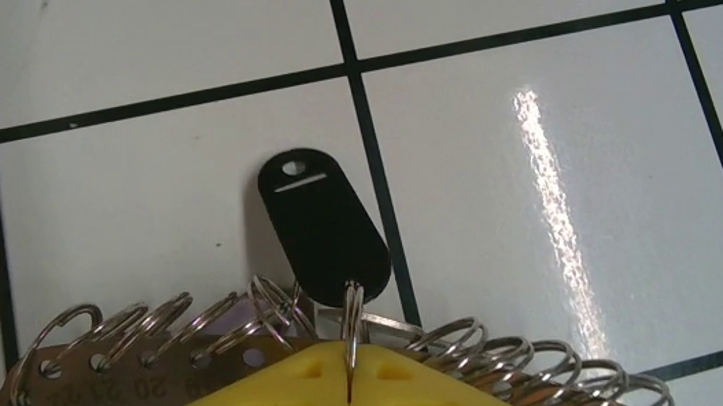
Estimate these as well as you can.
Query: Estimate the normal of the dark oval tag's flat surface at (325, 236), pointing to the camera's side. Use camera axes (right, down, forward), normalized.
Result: [-0.03, -0.51, -0.86]
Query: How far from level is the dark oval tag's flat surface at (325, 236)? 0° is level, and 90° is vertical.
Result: 25°
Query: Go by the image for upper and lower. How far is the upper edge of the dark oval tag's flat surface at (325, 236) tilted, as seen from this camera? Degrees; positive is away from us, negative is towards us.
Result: 27
